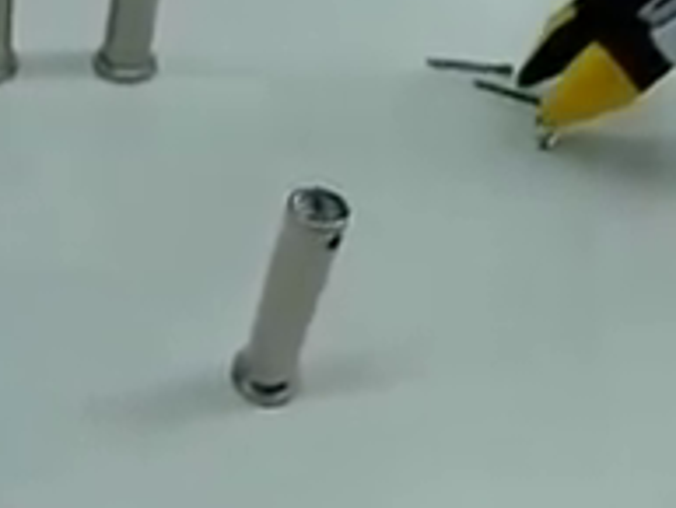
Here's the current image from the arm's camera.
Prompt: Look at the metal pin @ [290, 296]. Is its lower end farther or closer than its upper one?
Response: Farther.

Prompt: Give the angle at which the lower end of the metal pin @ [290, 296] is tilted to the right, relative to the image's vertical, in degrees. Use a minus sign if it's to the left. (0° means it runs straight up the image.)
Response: -18

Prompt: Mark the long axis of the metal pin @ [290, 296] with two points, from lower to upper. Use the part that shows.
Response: [256, 404] and [326, 188]

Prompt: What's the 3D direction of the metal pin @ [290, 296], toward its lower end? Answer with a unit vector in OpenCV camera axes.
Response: x=-0.26, y=0.70, z=0.67

